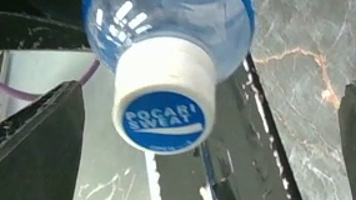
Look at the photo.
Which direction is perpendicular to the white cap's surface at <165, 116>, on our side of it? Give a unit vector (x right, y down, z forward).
x=-0.06, y=0.63, z=-0.77
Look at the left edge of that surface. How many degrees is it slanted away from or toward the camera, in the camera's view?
6 degrees away
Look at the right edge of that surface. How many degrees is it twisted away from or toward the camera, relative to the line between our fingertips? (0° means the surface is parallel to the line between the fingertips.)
0 degrees
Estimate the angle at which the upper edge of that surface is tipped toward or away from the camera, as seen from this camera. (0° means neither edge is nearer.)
41 degrees toward
